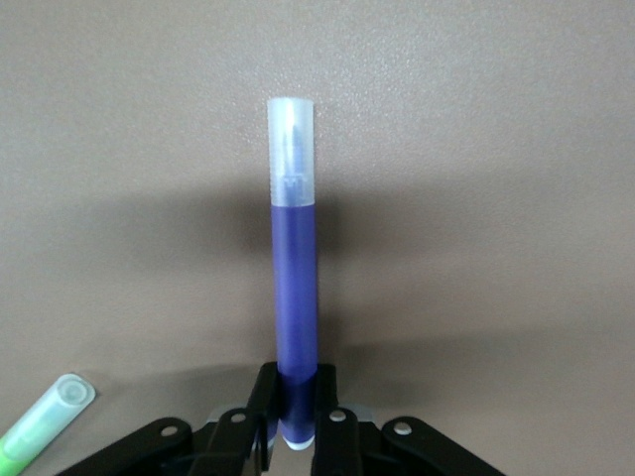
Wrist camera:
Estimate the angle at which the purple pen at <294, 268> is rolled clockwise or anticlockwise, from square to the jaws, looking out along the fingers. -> 0 deg
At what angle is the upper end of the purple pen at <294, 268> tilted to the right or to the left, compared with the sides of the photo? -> To the left by 2 deg
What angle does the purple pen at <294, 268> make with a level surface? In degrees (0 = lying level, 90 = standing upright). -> 3 deg
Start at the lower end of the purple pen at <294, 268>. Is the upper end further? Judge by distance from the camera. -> No
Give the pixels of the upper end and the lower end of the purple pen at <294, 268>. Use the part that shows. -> <289, 97> and <300, 449>
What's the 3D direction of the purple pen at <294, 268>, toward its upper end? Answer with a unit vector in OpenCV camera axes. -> x=-0.02, y=-0.99, z=-0.17
